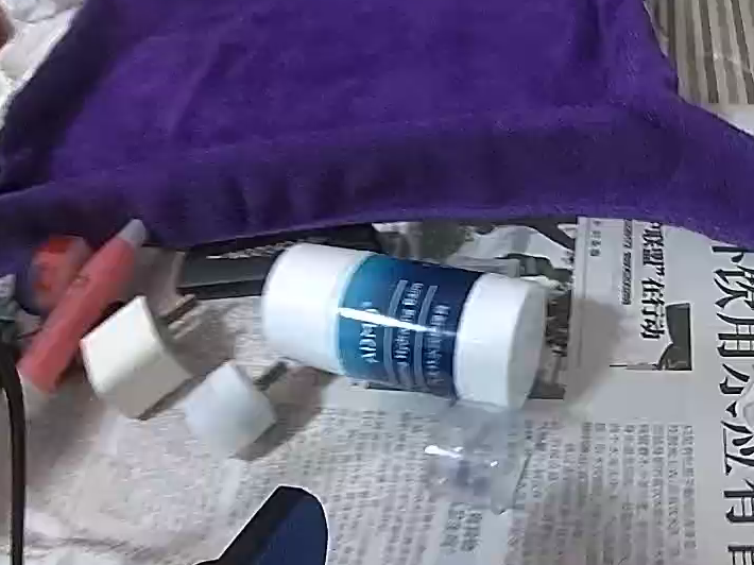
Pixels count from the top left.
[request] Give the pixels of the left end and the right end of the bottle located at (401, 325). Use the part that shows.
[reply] (264, 286) and (539, 361)
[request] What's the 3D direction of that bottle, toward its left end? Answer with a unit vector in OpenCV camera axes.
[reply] [-0.86, -0.22, 0.46]
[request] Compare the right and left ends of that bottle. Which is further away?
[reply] The left end
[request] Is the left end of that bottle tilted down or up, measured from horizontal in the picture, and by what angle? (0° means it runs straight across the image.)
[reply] Up by 15°
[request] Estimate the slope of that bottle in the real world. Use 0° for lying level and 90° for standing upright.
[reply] 1°
